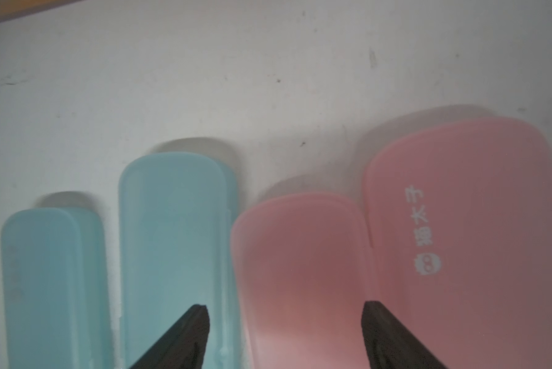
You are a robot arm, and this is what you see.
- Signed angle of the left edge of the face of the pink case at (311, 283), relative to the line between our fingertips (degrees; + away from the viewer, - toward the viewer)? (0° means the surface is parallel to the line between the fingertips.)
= 11
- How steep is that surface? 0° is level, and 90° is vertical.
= 1 degree.
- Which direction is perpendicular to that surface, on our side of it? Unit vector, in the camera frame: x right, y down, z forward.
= x=-0.14, y=-0.04, z=-0.99
